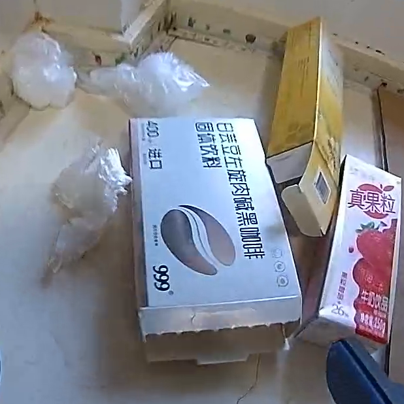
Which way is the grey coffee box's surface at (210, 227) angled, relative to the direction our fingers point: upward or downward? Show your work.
Normal (right, down, forward): (0.14, -0.55, -0.82)
Fingers: (-0.12, -0.20, 0.97)
Result: upward
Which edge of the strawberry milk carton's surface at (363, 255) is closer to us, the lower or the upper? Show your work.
Normal (right, down, forward): (0.15, -0.55, -0.82)
Result: the lower edge
